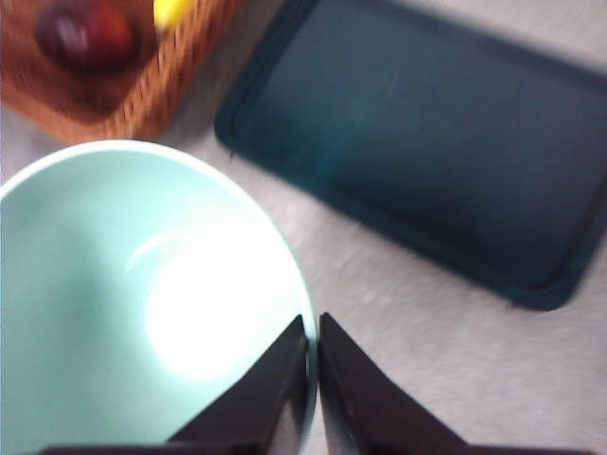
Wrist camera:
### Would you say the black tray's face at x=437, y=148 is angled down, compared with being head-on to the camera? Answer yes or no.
No

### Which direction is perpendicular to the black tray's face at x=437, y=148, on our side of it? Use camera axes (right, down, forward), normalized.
[-0.22, -0.21, -0.95]

